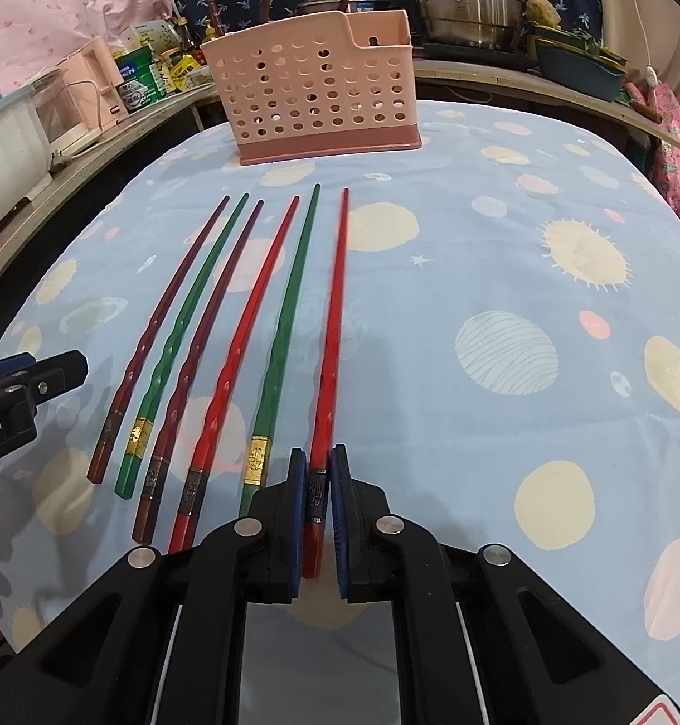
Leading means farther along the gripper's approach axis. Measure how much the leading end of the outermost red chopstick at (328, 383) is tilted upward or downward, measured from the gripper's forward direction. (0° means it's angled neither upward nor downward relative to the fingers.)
44 deg up.

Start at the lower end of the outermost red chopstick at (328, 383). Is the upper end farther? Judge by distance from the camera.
Yep.

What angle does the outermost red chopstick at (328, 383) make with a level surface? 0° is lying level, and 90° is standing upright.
1 deg.

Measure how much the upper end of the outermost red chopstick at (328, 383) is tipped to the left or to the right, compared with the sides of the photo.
6 deg right.

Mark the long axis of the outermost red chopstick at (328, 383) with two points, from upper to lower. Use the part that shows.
(346, 188) and (308, 578)

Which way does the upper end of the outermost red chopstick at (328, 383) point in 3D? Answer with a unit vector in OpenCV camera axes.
x=0.07, y=-0.83, z=0.56

